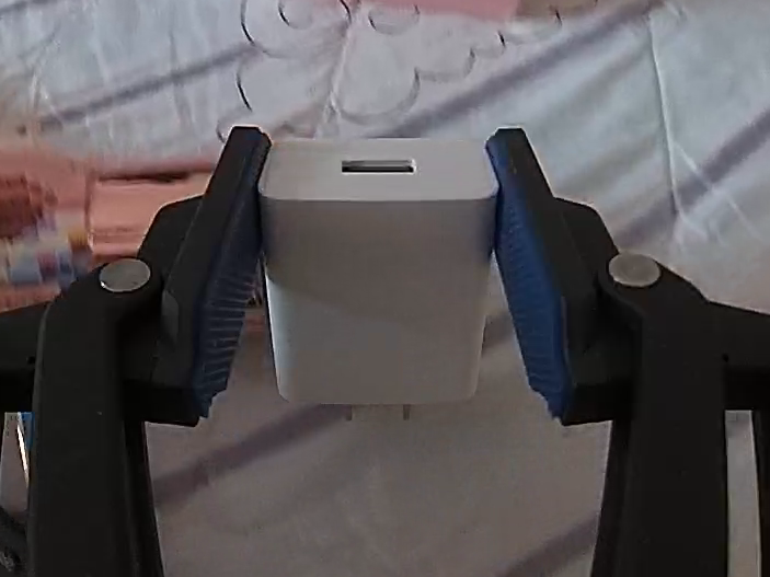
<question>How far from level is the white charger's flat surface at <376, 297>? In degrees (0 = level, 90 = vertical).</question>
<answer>65°</answer>
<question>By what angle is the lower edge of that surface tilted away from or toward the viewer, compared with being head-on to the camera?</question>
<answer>41° away from the viewer</answer>
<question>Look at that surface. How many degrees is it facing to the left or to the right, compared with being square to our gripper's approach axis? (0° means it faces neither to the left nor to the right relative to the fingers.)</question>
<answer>0°</answer>
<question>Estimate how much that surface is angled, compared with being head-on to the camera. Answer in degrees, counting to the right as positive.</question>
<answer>0</answer>
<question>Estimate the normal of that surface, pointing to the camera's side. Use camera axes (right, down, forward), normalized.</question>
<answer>x=0.02, y=0.65, z=-0.76</answer>
